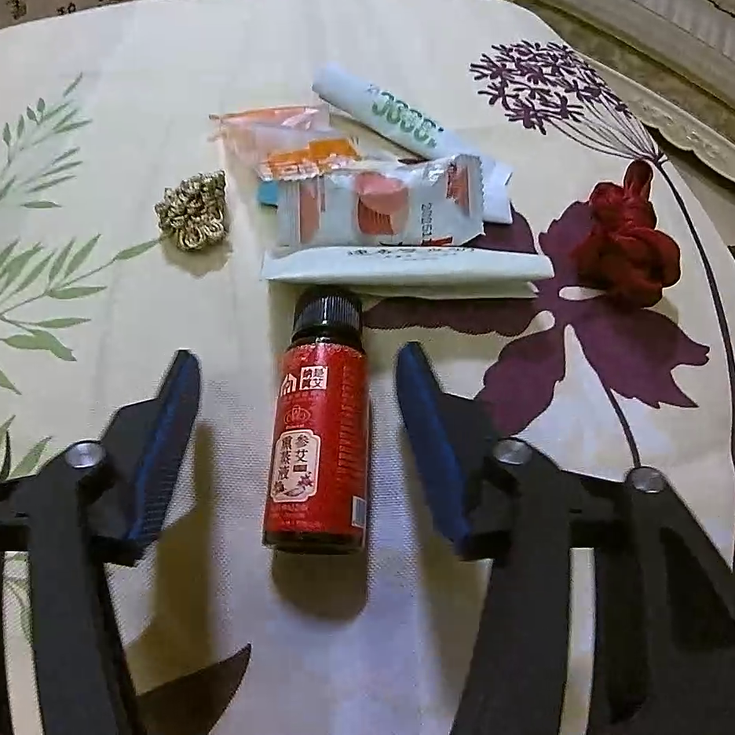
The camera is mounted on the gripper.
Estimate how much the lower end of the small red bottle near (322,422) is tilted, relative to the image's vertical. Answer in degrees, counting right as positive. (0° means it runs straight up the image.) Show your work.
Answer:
Ends: lower (309,553); upper (334,288)
Result: -5
